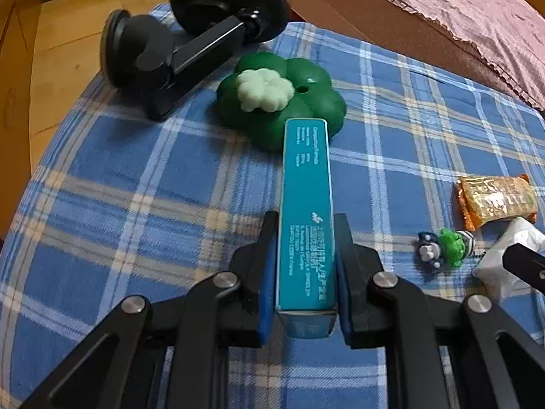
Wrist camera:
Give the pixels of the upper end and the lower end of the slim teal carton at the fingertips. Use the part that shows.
(306, 117) and (306, 339)
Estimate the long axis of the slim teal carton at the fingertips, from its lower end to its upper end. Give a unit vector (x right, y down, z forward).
(0.07, -0.83, 0.55)
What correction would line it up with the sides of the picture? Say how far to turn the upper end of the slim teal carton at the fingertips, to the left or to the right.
0 degrees
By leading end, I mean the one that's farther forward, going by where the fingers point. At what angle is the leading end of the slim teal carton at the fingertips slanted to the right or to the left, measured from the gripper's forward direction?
0 degrees
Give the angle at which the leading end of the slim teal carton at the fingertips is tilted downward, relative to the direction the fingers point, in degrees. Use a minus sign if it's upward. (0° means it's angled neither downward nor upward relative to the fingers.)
-29
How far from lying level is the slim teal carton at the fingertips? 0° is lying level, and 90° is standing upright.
5 degrees
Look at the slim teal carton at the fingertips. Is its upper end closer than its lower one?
No
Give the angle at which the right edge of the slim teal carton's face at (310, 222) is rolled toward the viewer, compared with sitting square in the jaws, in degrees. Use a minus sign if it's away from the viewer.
0
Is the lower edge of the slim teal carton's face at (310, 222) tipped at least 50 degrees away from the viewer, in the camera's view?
No
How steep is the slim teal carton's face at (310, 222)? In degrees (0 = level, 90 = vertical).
15 degrees
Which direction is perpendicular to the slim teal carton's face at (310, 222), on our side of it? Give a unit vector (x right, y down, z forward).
(-0.08, -0.56, -0.82)
